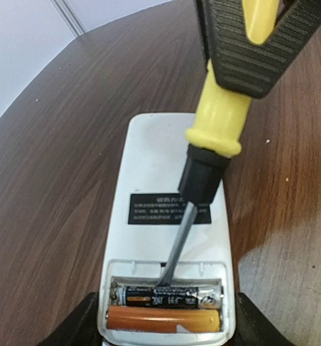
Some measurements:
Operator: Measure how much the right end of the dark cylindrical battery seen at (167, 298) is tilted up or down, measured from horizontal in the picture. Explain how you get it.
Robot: Ends: right (222, 298); left (112, 293)
Result: Down by 2 degrees.
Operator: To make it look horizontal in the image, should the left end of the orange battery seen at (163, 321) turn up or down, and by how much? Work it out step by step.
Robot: Ends: left (107, 316); right (220, 320)
Result: Turn it down by 2 degrees.
